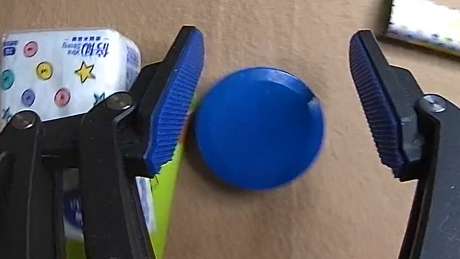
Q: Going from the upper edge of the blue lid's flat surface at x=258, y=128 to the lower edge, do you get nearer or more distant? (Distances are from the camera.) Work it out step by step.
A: Normal (right, down, forward): (0.06, 0.15, -0.99)
Result: More distant
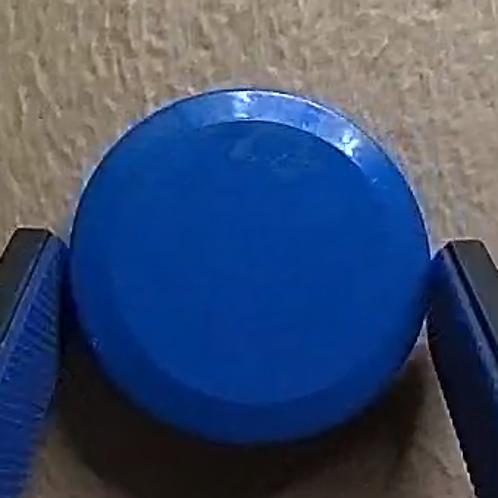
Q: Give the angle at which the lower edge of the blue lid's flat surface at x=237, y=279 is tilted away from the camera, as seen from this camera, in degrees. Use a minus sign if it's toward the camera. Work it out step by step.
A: Normal (right, down, forward): (0.07, -0.12, -0.99)
Result: -5
